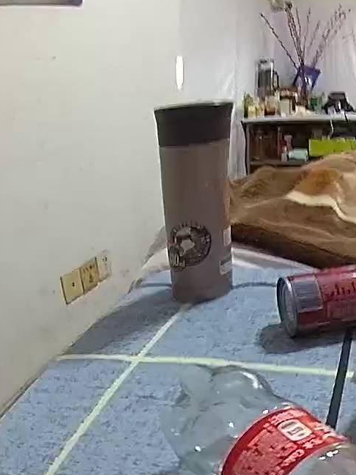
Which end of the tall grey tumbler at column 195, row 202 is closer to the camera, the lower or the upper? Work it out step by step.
Ends: upper column 189, row 103; lower column 207, row 301
Axis, lower to upper (right, down, forward): x=-0.15, y=-0.96, z=-0.25
Result: upper

